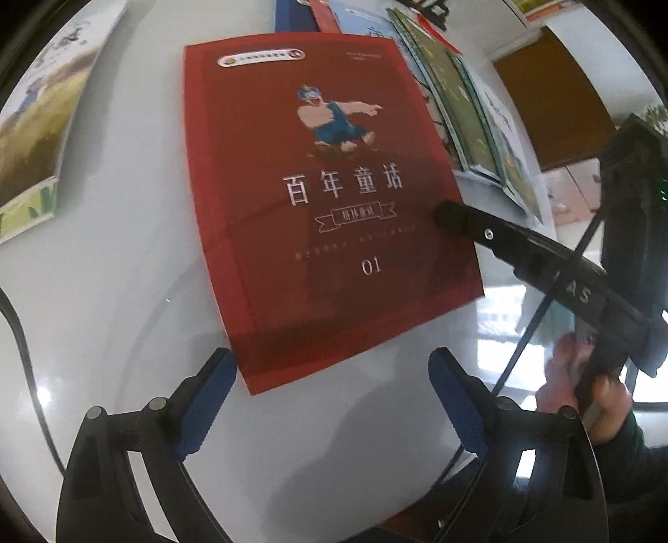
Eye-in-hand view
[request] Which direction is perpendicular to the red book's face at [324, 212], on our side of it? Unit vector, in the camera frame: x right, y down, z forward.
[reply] (0.34, -0.03, -0.94)
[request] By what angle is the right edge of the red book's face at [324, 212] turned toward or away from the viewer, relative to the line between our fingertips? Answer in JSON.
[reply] {"direction": "away", "degrees": 19}
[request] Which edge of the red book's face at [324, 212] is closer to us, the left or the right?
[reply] Left
